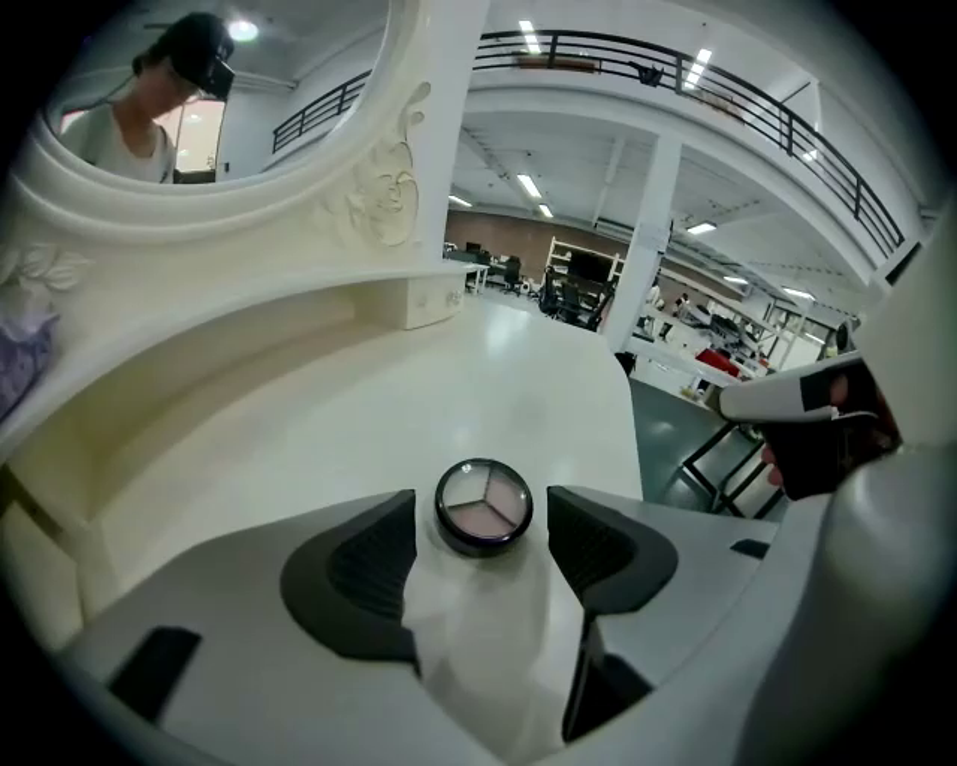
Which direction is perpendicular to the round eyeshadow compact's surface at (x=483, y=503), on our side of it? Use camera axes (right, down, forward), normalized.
(0.14, -0.82, -0.56)

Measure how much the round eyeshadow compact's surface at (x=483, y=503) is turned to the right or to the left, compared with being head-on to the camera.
10 degrees to the right

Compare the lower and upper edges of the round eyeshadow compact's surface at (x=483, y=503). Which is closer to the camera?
the lower edge

